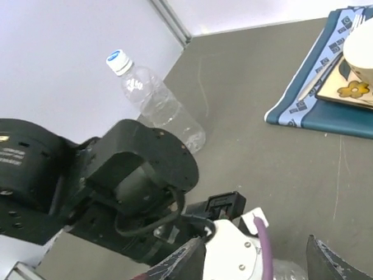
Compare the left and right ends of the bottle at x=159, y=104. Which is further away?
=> Right
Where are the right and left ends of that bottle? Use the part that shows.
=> x=202, y=146 and x=109, y=55
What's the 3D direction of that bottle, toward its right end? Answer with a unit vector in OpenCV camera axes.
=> [0.63, 0.61, 0.48]
